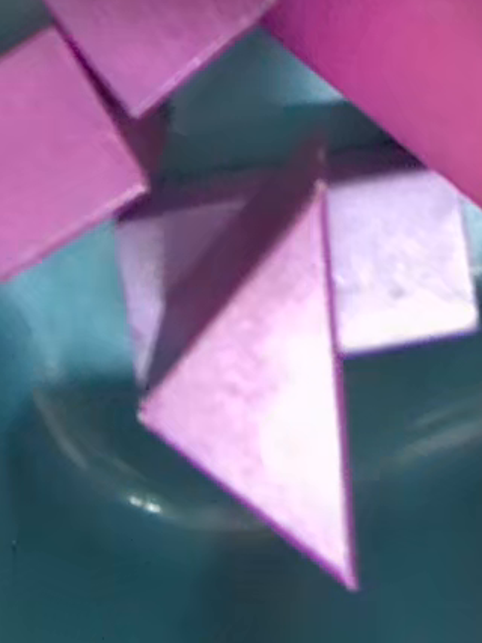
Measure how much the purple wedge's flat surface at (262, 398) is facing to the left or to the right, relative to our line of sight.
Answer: left by 4°
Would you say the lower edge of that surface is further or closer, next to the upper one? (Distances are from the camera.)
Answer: further
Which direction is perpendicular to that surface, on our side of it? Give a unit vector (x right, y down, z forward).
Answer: (-0.09, 0.46, -0.88)
